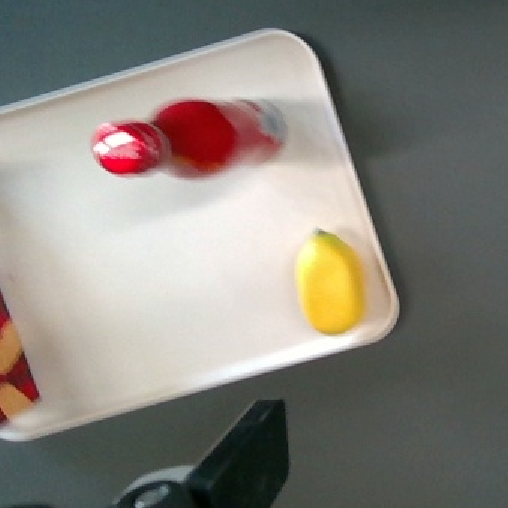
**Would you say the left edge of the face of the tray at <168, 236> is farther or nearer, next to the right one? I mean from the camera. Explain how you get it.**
Normal (right, down, forward): [-0.32, 0.24, -0.92]
Result: Farther.

